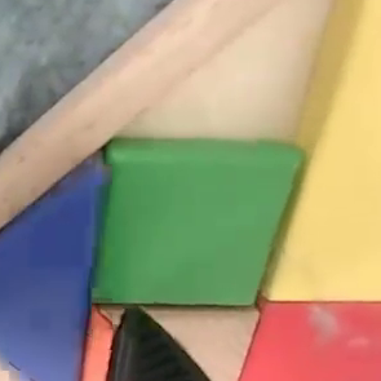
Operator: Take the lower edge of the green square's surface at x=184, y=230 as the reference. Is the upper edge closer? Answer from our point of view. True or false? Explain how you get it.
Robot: Normal (right, down, forward): [0.26, 0.44, -0.86]
Result: True.
